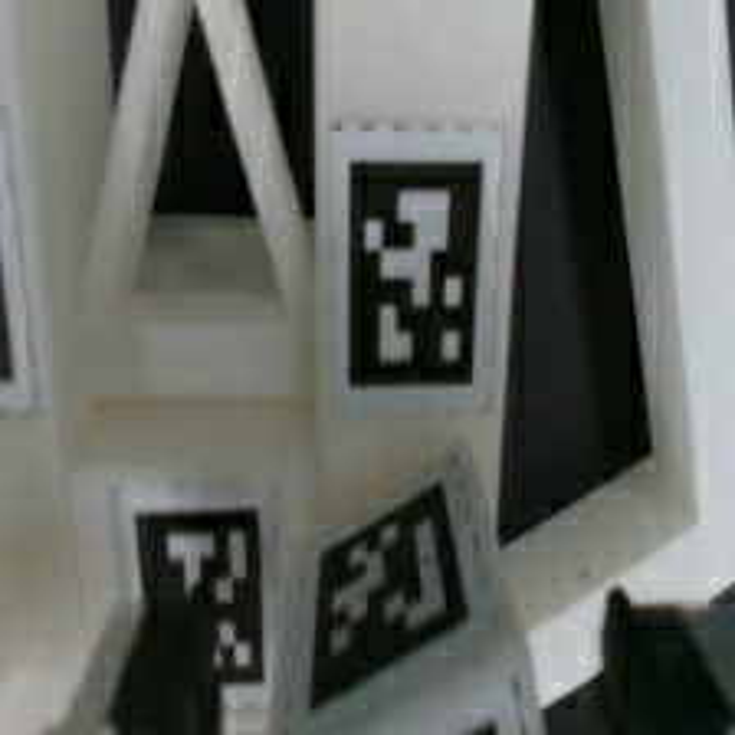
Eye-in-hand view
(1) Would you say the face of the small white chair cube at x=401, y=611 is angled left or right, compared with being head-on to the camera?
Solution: Left
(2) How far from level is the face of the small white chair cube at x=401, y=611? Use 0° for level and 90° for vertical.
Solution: 87°
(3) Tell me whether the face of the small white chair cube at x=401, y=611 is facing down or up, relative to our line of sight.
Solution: Up
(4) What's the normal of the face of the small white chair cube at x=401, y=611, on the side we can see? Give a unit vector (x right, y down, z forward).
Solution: (-0.33, -0.89, -0.32)
